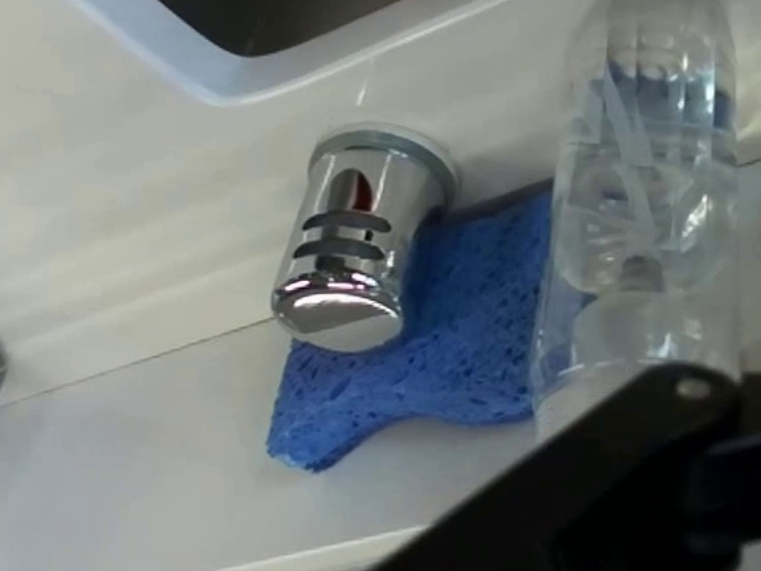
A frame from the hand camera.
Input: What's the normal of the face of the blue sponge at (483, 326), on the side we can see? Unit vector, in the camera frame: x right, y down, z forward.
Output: [-0.62, -0.52, -0.58]
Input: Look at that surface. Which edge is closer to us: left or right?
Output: Right.
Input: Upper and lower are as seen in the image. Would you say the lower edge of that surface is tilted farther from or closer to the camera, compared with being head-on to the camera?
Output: Closer.
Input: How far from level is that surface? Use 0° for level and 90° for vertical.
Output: 88°.
